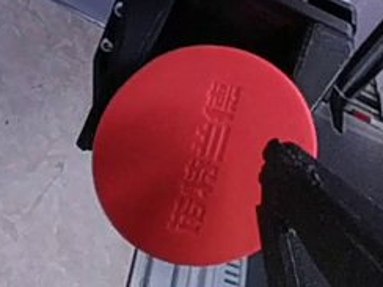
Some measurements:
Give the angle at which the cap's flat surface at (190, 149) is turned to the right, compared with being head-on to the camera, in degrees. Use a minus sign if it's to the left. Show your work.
Normal (right, down, forward): (0.07, 0.03, -1.00)
Result: 4
